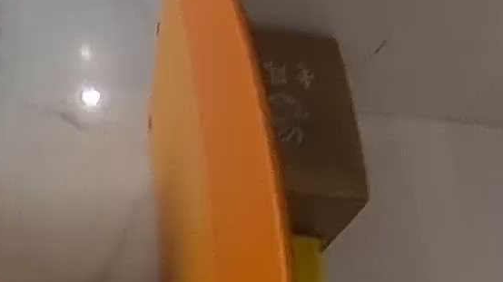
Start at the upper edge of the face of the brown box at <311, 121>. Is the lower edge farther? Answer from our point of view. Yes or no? no
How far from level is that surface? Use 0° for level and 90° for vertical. 5 deg
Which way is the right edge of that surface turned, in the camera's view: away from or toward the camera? away
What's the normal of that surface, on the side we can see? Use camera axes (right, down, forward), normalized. x=0.27, y=-0.48, z=-0.83
